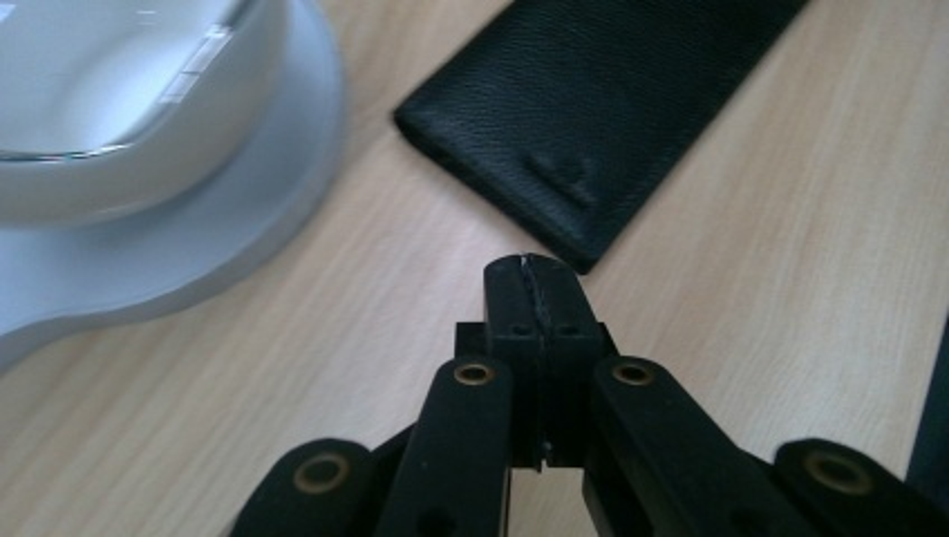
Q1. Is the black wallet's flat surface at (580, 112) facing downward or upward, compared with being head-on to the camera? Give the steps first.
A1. Normal (right, down, forward): [0.07, -0.32, -0.95]
Result: Up

